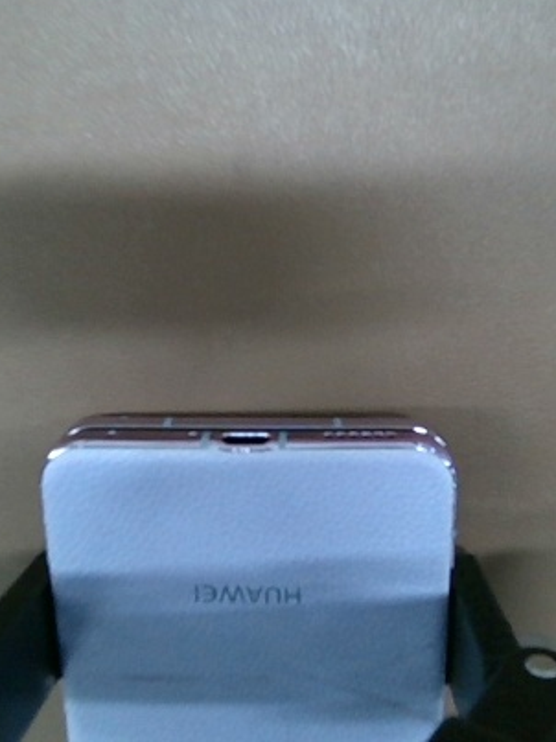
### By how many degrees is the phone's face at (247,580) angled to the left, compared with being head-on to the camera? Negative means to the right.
4

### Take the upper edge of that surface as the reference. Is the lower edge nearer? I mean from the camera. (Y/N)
N

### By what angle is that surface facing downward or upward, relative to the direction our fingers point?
Downward by 7°.

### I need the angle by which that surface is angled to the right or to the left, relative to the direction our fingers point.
0°.

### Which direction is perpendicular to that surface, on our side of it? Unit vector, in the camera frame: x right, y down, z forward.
(-0.03, 0.30, -0.95)

